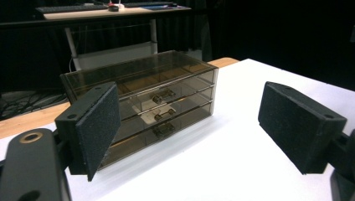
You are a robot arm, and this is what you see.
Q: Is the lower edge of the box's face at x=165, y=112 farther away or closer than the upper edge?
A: Farther away
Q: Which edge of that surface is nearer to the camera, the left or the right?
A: Left
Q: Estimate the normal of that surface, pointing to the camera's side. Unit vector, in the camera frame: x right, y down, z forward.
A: (0.59, 0.41, -0.69)
